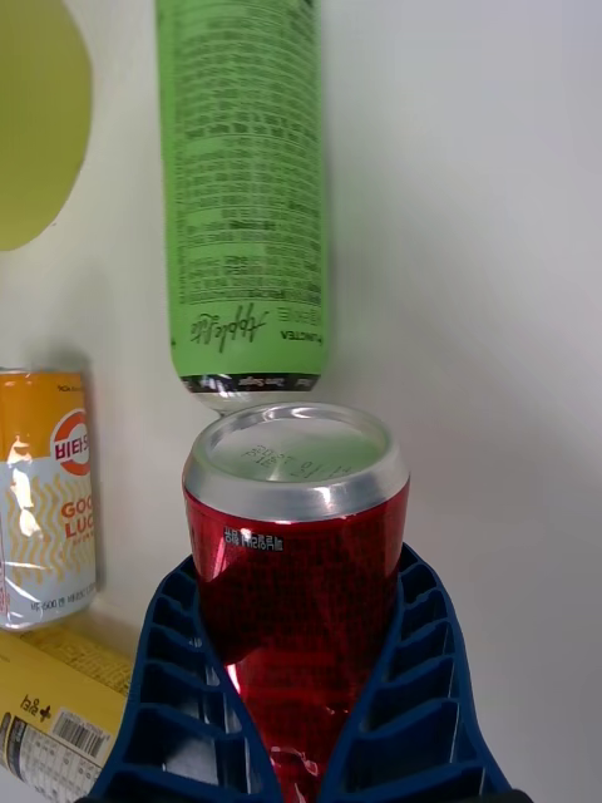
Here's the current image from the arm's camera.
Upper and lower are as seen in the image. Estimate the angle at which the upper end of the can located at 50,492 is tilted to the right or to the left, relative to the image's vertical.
to the left by 3 degrees
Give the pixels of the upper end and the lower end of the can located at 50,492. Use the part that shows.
44,370 and 57,622
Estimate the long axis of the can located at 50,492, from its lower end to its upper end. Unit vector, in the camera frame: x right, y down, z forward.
x=-0.04, y=-1.00, z=-0.02
